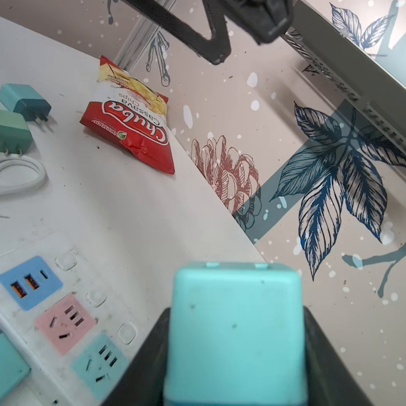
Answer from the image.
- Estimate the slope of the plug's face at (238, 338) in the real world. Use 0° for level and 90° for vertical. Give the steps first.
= Normal (right, down, forward): [-0.06, -0.17, -0.98]
Up: [0.61, -0.63, -0.47]
Result: 58 deg
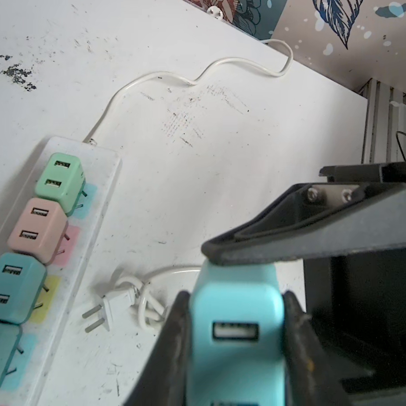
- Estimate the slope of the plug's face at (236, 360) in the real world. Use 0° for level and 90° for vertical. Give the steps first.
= Normal (right, down, forward): [-0.08, 0.13, -0.99]
Up: [0.19, -0.34, -0.92]
Result: 32 deg
